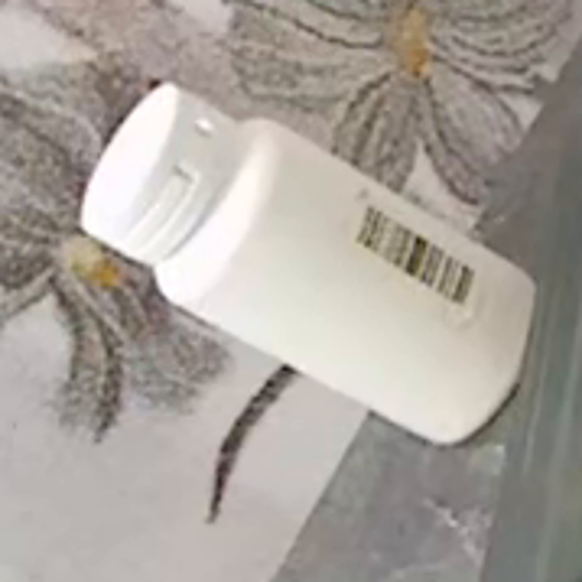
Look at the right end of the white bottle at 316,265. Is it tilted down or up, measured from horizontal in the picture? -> down
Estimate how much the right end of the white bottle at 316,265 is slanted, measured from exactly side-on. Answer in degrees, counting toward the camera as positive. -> -16
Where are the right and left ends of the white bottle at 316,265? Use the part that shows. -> 514,381 and 106,141
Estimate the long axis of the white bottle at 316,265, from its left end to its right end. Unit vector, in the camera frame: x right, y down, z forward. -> (0.84, 0.48, 0.27)
